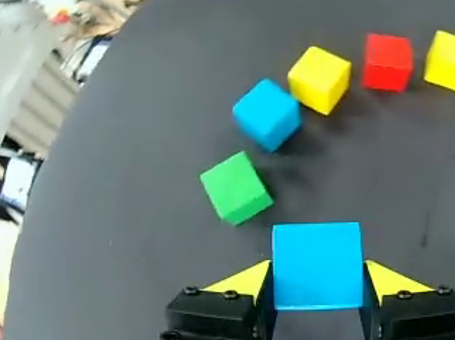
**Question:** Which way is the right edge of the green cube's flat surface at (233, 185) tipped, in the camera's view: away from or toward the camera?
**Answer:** toward

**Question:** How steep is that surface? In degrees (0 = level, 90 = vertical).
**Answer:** 0°

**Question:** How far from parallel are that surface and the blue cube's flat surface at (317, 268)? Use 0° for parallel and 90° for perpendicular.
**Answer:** 5°

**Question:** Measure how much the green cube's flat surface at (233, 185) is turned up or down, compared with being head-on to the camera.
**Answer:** 17° up

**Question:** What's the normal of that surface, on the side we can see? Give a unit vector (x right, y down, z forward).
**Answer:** (-0.29, -0.32, -0.90)

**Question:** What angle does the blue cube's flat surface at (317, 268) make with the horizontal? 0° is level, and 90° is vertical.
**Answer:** 5°

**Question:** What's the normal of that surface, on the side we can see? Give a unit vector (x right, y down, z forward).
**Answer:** (-0.29, -0.40, -0.87)

